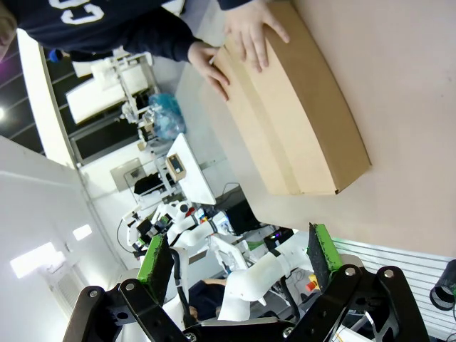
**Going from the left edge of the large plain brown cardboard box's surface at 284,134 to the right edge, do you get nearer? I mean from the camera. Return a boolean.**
True

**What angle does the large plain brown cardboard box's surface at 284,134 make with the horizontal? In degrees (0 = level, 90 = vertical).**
0 degrees

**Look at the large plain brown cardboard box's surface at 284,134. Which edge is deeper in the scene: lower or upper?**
Lower

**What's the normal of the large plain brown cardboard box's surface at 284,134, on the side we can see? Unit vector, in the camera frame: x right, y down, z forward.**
[-0.85, 0.42, -0.32]

